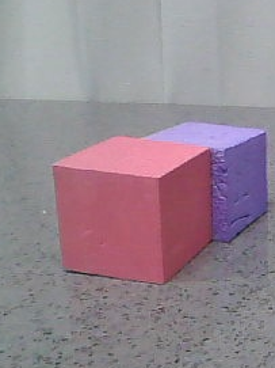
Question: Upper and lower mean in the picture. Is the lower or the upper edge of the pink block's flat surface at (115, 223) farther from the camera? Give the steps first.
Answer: Normal (right, down, forward): [-0.52, 0.32, -0.79]
Result: lower

